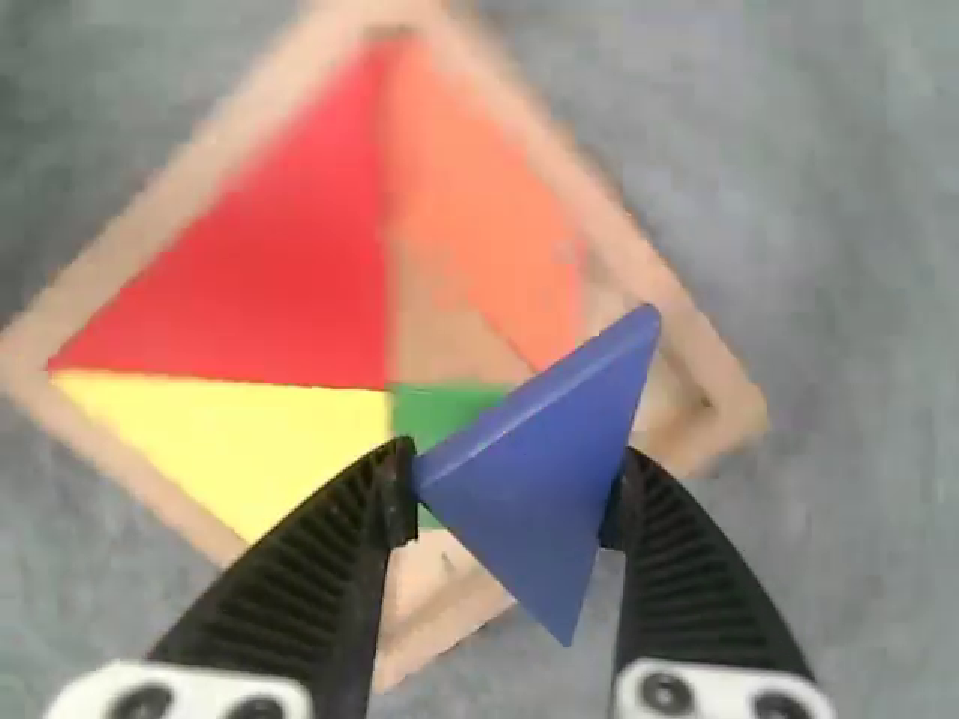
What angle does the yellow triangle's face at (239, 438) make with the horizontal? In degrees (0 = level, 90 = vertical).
4°
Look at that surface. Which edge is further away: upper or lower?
lower
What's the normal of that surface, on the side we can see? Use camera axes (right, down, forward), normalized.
[0.08, 0.28, -0.96]
